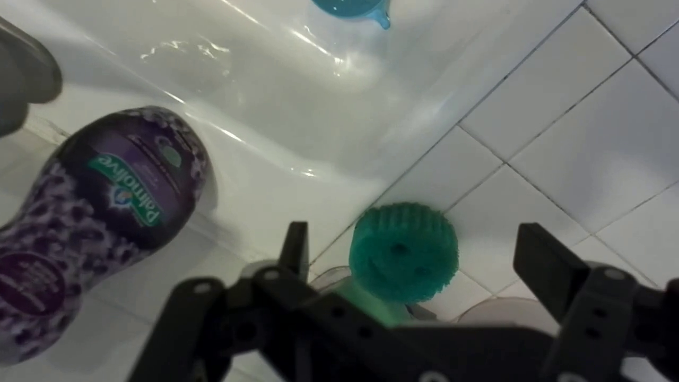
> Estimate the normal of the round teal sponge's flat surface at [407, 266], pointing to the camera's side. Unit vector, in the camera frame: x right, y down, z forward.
(-0.22, 0.50, -0.84)
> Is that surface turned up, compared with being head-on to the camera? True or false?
False.
